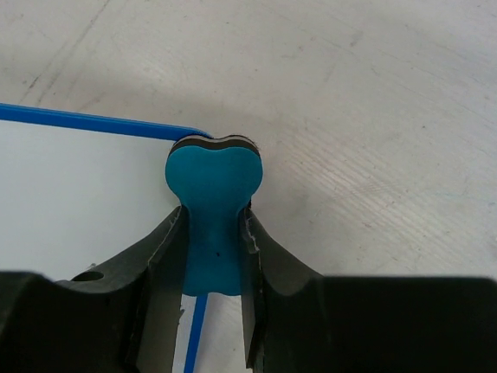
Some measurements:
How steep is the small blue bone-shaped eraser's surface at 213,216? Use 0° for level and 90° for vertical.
28 degrees

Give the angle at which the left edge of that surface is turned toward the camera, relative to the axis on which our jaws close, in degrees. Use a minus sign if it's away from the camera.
2

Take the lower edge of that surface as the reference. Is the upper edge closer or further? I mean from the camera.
closer

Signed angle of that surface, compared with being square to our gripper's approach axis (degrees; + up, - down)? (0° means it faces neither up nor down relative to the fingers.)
29

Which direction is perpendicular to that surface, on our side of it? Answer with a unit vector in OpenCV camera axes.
x=0.09, y=0.39, z=-0.92

